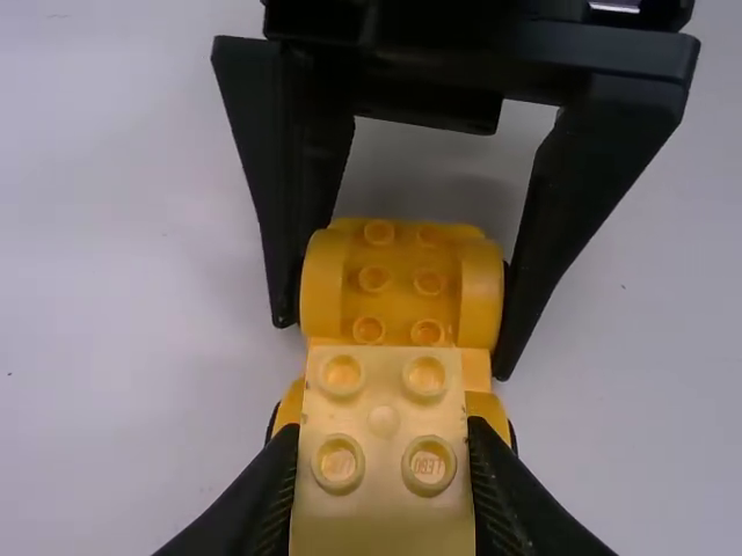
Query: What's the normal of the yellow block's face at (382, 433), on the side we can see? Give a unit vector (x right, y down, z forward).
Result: x=-0.02, y=-0.53, z=-0.85
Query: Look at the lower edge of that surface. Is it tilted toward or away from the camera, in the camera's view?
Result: Toward
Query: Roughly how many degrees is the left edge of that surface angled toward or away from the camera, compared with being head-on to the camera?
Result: 0°
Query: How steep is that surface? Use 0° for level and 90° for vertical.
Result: 4°
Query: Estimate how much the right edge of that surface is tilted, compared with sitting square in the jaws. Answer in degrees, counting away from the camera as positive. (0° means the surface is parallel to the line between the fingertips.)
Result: 0
